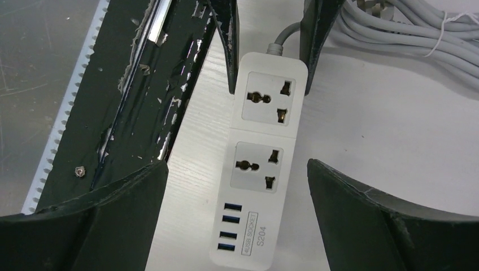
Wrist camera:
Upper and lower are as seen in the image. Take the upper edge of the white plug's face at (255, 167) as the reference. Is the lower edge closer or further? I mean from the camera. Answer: Further.
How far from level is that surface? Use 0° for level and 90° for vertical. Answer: 10°.
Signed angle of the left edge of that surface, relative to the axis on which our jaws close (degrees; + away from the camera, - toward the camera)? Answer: -1
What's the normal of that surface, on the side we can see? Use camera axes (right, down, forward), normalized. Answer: x=0.01, y=0.08, z=-1.00
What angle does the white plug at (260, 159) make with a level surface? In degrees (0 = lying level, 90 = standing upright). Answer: 8°.
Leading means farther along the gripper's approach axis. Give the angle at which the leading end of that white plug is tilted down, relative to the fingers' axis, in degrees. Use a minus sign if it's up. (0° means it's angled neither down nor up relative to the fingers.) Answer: -44
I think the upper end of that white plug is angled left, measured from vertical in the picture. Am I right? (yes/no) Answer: No.
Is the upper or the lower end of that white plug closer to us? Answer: Upper.
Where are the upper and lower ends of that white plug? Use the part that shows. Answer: (275, 55) and (244, 270)
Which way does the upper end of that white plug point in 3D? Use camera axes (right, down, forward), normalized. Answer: x=0.13, y=-0.99, z=-0.08
